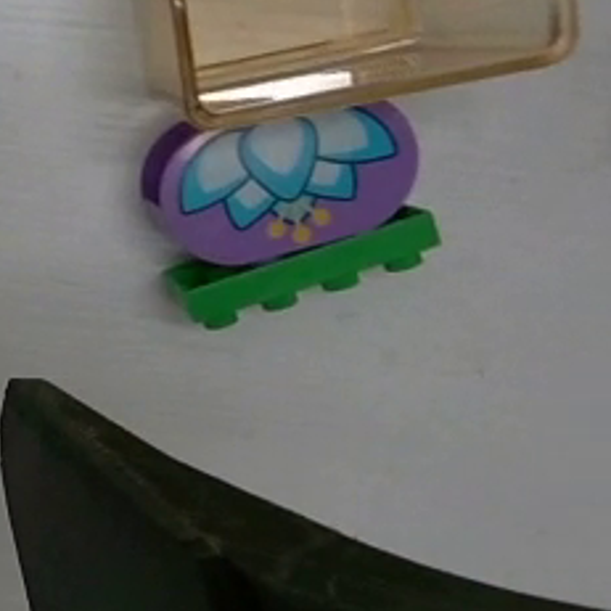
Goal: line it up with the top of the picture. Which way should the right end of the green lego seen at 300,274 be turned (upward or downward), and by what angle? Turn it 16 degrees downward.
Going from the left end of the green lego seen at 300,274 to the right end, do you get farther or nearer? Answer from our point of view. Farther.
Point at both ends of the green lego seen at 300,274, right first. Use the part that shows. 439,234 and 176,310
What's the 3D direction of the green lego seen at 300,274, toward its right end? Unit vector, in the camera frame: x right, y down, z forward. [0.94, -0.30, 0.18]
